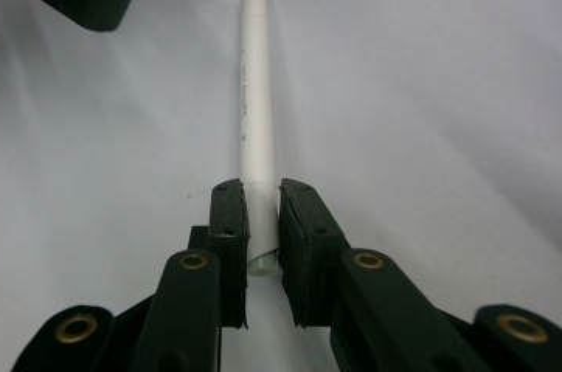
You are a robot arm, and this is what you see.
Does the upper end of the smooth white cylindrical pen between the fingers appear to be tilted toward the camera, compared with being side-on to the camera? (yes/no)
No

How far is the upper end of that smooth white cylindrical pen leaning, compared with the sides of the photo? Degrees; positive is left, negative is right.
3

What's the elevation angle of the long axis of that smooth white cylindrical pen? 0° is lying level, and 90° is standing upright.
3°

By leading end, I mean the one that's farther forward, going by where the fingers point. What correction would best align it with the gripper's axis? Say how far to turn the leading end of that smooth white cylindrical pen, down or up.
Turn it down by 43°

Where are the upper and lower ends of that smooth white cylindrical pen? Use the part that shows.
250,0 and 264,275

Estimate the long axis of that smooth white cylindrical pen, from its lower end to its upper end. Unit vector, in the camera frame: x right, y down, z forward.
[-0.07, -0.88, 0.47]

